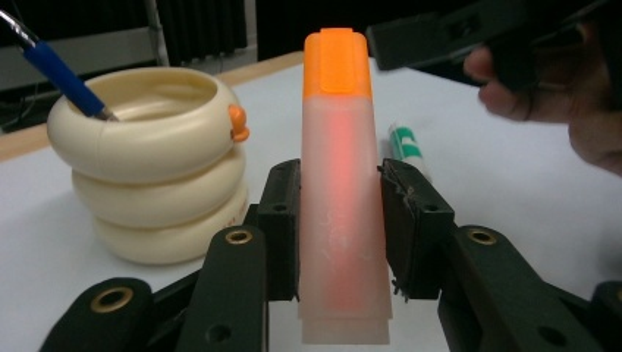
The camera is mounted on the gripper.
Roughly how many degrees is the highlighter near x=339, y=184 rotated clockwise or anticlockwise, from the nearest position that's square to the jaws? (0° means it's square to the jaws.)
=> 2° anticlockwise.
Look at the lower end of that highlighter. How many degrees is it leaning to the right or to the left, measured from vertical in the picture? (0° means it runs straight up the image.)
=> 3° to the right.
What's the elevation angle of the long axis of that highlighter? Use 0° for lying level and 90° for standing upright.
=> 34°.
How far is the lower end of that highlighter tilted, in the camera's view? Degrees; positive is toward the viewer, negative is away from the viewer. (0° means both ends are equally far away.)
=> 21
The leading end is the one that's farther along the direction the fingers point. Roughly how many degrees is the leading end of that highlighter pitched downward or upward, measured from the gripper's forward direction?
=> 54° upward.
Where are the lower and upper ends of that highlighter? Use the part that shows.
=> x=347, y=344 and x=330, y=28
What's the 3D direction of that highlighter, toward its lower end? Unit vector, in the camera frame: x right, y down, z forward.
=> [0.02, 0.95, -0.32]
